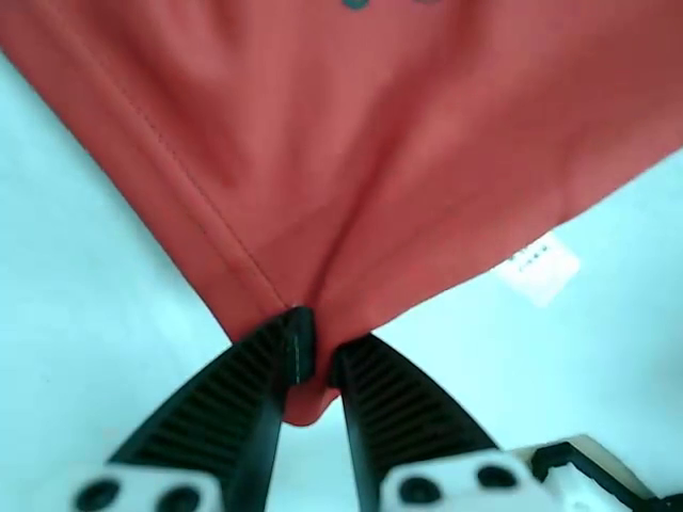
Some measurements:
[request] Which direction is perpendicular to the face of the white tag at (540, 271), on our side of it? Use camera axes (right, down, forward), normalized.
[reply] (0.02, 0.44, -0.90)
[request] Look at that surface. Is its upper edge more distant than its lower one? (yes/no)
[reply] No.
